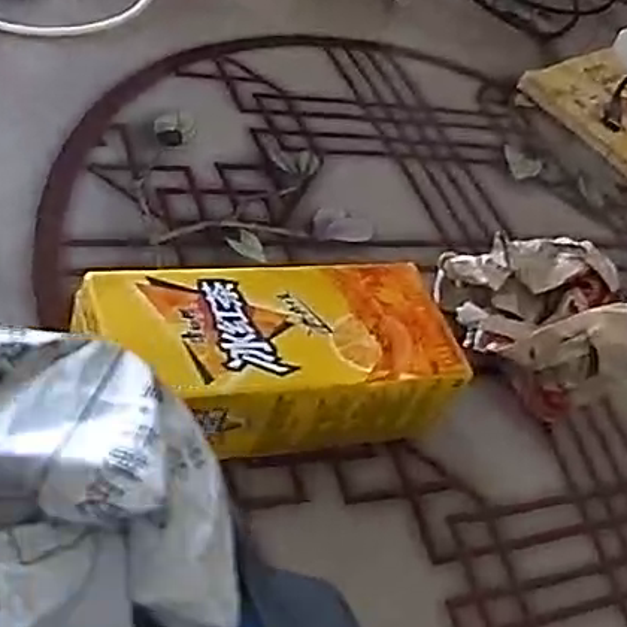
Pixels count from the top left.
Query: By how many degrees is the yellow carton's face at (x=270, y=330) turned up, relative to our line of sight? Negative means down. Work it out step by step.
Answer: Normal (right, down, forward): x=0.36, y=-0.67, z=-0.65
Result: 44
